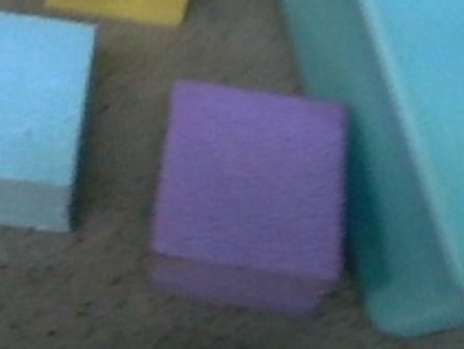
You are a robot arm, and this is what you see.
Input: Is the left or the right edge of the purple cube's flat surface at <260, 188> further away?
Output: right
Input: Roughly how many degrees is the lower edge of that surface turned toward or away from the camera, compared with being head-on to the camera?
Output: toward by 17°
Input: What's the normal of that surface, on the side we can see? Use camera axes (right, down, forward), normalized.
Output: [0.11, -0.30, -0.95]
